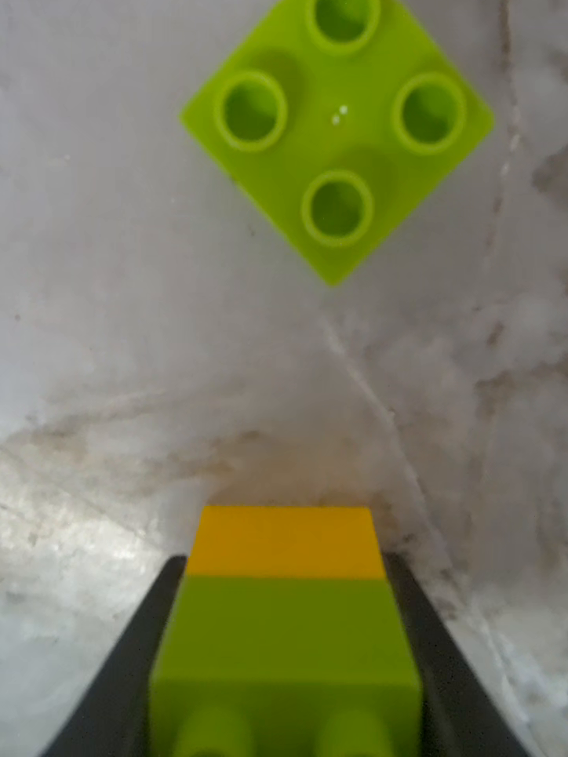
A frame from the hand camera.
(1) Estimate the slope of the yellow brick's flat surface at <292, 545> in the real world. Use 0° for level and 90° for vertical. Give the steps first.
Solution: Normal (right, down, forward): x=0.03, y=-0.96, z=-0.26
Up: x=-0.01, y=0.31, z=-0.95
Result: 87 degrees.
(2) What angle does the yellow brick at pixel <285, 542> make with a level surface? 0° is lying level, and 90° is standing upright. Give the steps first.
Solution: Ends: left <188, 541>; right <383, 544>
Axis, right to left (right, down, forward): x=-1.00, y=-0.02, z=-0.04
Up: x=-0.01, y=0.31, z=-0.95
Result: 2 degrees.
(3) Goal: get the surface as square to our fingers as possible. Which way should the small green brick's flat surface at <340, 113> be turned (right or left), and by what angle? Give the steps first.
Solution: Normal (right, down, forward): x=-0.02, y=0.35, z=-0.94
Fingers: x=0.01, y=-0.59, z=0.81
Result: 0 degrees.
